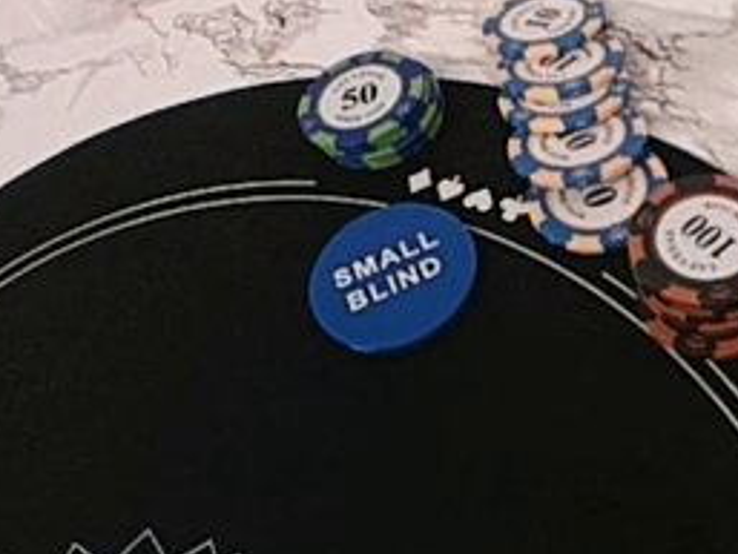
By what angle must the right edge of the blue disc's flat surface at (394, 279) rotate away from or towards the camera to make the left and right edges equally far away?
Turn it 21° away from the camera
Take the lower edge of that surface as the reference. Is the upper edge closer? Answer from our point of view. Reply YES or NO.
NO
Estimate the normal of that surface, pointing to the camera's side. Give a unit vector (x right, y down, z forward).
[-0.32, -0.53, -0.78]
